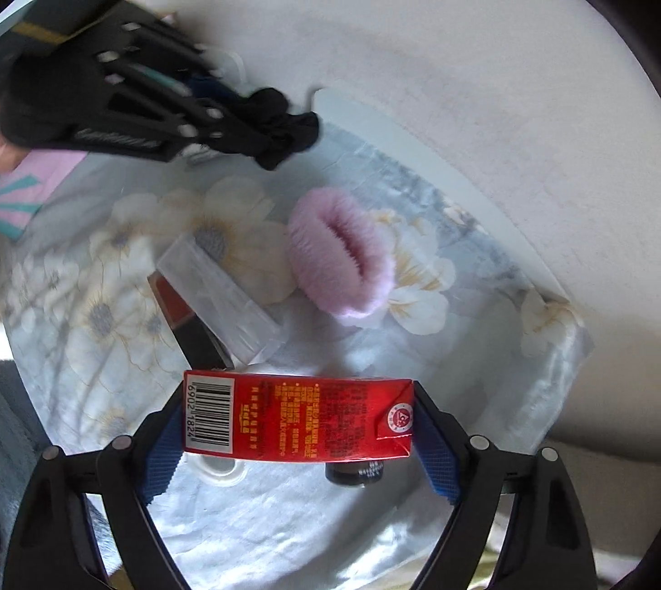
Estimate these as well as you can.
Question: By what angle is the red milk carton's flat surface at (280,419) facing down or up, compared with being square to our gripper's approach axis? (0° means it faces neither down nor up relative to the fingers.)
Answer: 32° up.

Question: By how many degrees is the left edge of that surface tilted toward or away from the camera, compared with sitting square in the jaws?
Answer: 0°.

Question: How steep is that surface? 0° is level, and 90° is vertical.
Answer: 5°.

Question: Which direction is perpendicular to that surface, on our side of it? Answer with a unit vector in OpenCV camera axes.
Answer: x=0.11, y=-0.34, z=-0.94

